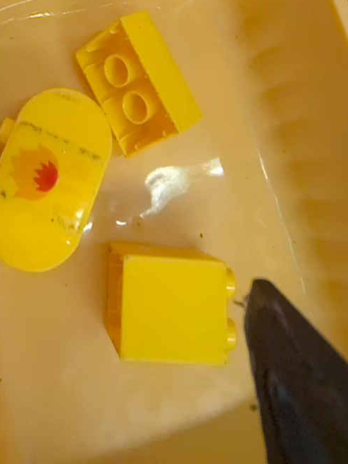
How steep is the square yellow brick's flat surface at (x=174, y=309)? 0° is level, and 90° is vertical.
1 deg
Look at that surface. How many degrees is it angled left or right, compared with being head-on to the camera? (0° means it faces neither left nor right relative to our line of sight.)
16 deg right
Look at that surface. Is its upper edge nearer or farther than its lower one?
nearer
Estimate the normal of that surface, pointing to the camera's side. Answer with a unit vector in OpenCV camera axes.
[0.28, 0.10, -0.96]
